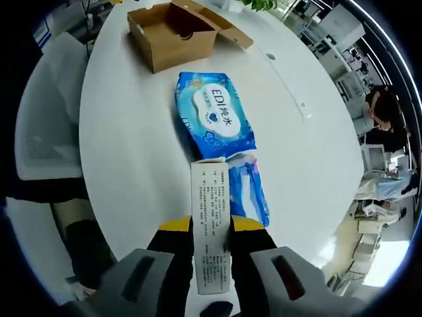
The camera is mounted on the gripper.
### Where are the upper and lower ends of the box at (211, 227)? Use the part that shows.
(210, 158) and (213, 294)

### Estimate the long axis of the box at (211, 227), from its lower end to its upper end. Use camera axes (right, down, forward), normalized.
x=-0.02, y=-0.96, z=0.27

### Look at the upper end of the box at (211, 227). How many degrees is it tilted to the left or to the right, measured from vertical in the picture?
1 degree left

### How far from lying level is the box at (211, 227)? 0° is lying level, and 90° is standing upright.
5 degrees

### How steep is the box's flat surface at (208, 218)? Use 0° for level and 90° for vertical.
12 degrees

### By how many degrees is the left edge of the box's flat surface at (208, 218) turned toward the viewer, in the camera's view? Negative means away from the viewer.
2

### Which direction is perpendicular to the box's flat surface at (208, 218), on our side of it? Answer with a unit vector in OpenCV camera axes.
x=0.05, y=-0.28, z=-0.96

